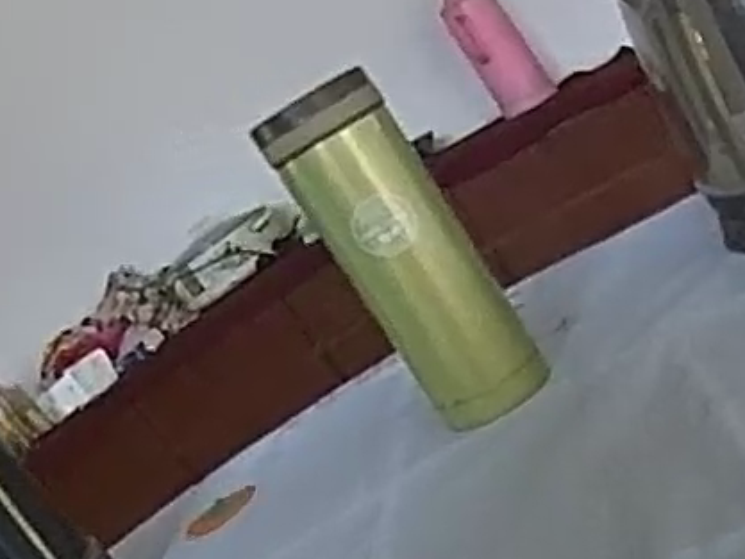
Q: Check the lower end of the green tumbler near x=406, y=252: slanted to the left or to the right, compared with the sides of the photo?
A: Right.
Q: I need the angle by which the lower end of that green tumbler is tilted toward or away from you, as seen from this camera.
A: Away by 8°.
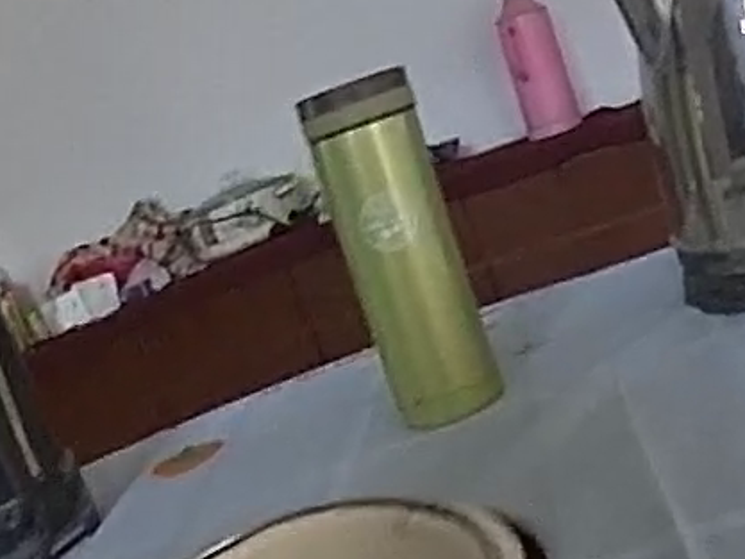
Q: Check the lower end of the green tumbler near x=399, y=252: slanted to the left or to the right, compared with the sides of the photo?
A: Right.
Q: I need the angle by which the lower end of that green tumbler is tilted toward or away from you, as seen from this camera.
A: Away by 6°.
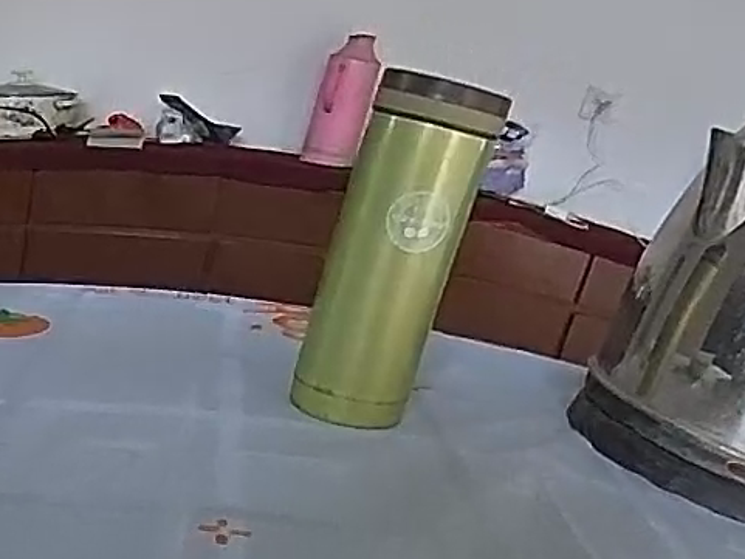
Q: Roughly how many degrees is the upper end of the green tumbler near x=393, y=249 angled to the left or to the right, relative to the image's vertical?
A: Right by 17°.
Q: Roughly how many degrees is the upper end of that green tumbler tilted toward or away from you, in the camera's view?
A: Toward by 8°.
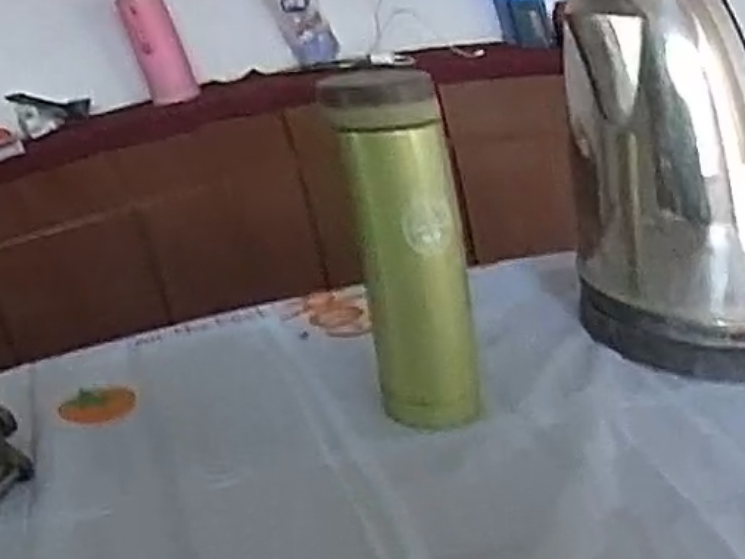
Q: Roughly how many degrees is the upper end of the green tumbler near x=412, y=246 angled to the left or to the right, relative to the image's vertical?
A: Left by 10°.
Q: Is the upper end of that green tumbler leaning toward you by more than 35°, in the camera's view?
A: No.
